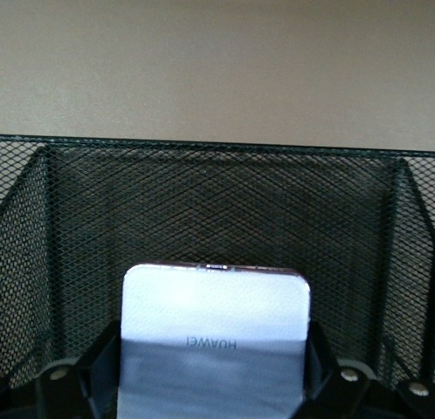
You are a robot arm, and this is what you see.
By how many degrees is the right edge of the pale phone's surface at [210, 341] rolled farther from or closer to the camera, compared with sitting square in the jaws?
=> closer to the camera by 1°
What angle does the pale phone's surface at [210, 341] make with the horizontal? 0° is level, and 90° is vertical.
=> 6°
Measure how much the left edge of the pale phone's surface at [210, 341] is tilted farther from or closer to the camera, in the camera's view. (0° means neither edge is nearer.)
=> farther from the camera by 6°
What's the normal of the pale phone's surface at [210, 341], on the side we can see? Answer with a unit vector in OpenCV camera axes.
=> (-0.08, 0.02, -1.00)
